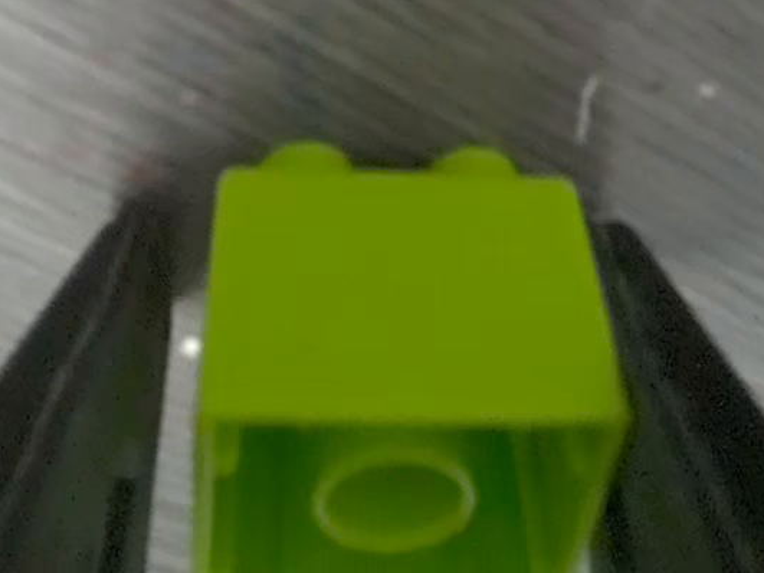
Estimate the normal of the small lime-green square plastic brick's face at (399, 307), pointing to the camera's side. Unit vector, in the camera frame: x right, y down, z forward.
x=0.06, y=-0.39, z=-0.92

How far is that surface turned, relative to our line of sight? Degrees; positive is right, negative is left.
4

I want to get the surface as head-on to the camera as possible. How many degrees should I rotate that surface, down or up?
Turn it 22° down.

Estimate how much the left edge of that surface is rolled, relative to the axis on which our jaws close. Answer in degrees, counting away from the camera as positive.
-3

